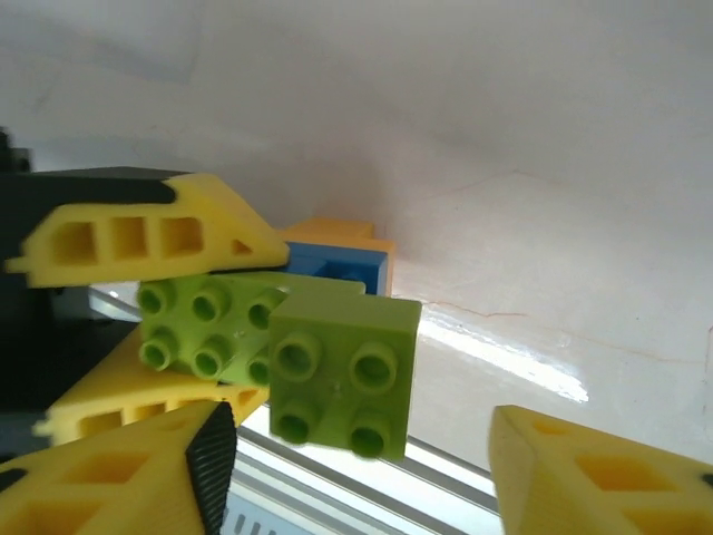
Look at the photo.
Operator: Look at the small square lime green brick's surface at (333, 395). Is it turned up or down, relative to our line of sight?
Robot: down
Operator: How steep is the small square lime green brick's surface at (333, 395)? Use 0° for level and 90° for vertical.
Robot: 5°
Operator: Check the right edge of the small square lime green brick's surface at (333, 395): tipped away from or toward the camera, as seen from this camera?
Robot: toward
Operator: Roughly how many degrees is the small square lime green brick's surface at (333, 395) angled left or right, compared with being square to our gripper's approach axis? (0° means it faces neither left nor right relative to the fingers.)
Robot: left by 10°
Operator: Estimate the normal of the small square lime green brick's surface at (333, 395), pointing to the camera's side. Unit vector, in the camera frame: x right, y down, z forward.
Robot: [-0.16, 0.19, -0.97]
